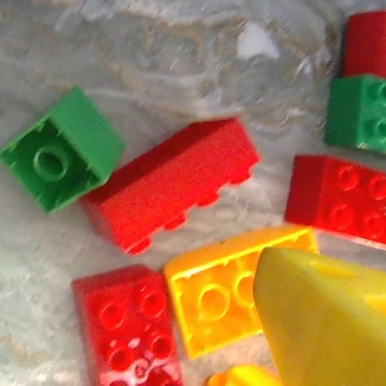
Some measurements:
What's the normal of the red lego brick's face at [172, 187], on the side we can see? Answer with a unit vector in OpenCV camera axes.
x=0.47, y=0.08, z=-0.88
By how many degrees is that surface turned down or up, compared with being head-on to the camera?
5° down
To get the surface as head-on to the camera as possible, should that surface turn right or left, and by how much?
turn it 26° left
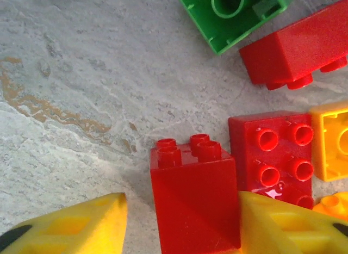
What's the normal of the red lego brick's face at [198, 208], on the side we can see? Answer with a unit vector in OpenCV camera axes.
x=0.04, y=0.15, z=-0.99
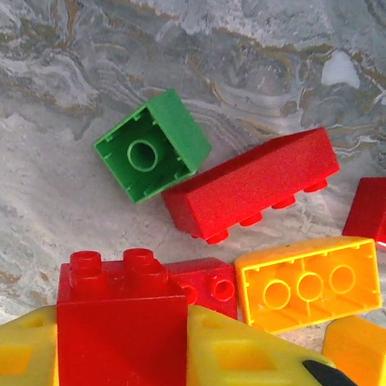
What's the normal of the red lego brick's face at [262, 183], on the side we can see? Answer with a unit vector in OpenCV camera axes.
x=0.35, y=0.02, z=-0.93
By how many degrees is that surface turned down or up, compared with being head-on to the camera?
0°
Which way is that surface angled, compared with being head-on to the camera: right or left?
right
